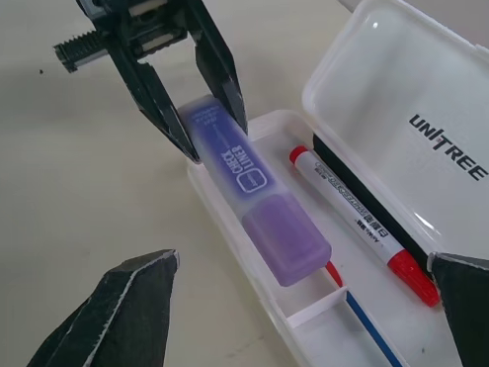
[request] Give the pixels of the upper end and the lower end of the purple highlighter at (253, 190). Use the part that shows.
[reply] (192, 102) and (312, 274)
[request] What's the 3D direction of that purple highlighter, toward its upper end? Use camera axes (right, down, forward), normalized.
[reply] (-0.47, -0.68, 0.56)
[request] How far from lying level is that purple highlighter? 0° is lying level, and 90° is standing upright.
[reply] 3 deg
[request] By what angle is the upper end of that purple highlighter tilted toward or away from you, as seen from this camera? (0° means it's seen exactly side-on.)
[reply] 35 deg away from me
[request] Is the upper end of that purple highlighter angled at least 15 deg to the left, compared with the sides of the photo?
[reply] yes
